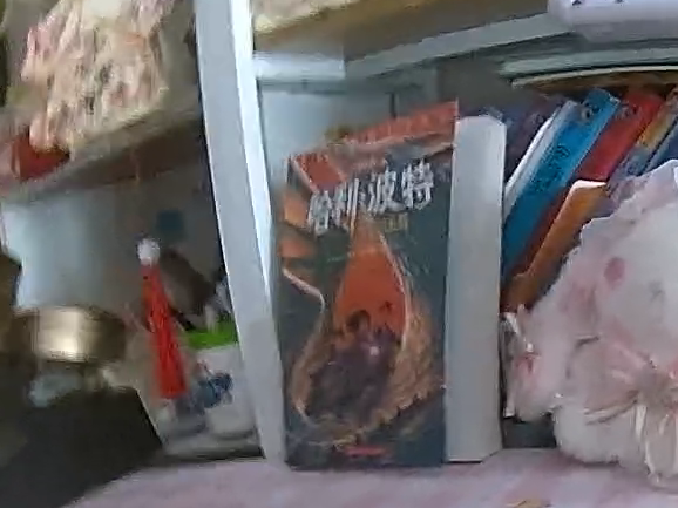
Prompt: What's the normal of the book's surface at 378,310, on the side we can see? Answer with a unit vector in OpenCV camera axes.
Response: (-0.76, -0.10, -0.64)

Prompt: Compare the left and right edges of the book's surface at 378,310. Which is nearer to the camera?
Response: the right edge

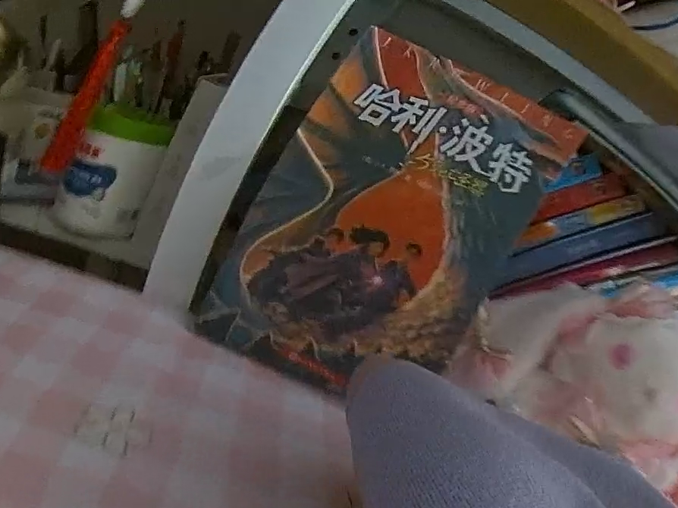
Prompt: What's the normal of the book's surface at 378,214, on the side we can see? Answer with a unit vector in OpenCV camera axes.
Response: (-0.12, -0.10, -0.99)

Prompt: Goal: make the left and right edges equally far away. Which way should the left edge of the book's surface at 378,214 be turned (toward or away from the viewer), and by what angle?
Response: turn it toward the viewer by 3°

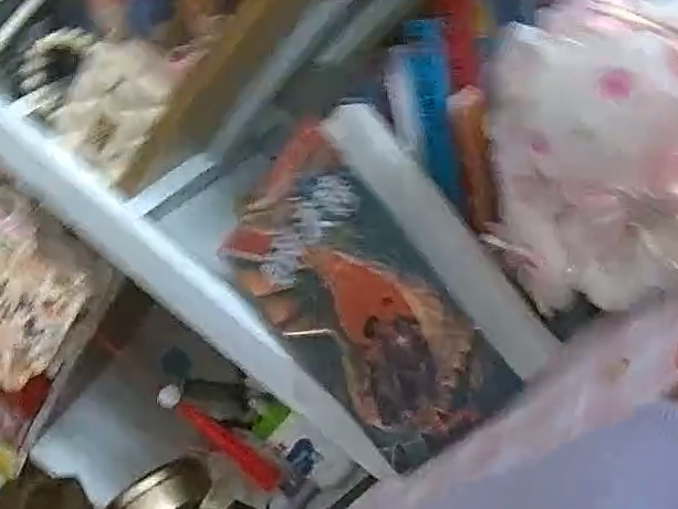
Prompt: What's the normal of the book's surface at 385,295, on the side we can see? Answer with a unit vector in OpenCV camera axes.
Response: (-0.65, 0.36, -0.67)

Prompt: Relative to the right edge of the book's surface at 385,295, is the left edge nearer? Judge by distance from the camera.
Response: no

